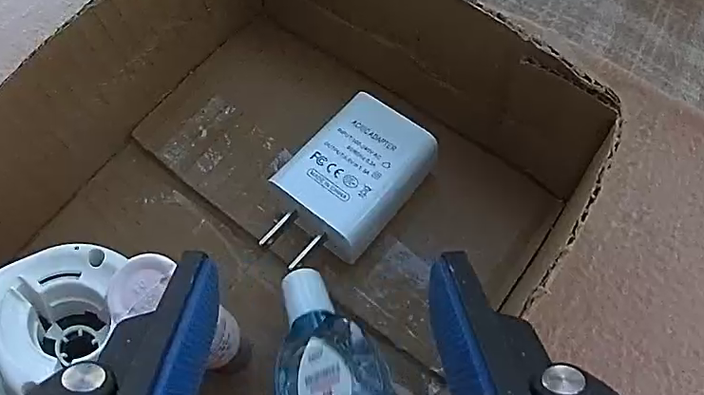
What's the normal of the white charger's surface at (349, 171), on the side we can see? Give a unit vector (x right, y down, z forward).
x=-0.04, y=-0.45, z=-0.89
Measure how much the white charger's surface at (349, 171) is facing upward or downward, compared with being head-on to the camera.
29° up
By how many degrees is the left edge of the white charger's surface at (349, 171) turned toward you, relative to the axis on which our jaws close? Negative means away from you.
-5
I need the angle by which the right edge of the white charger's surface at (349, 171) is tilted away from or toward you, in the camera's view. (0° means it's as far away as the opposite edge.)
3° toward
